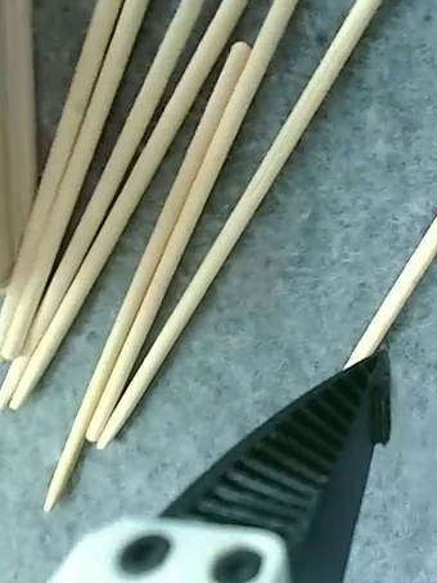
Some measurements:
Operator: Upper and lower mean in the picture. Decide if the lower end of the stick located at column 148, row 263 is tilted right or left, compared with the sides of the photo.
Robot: Left
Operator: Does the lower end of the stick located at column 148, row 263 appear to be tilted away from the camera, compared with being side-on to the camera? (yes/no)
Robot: Yes
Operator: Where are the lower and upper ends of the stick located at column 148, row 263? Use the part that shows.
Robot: column 45, row 510 and column 241, row 42
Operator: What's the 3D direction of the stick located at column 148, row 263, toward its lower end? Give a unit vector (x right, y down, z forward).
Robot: x=-0.36, y=0.77, z=0.52
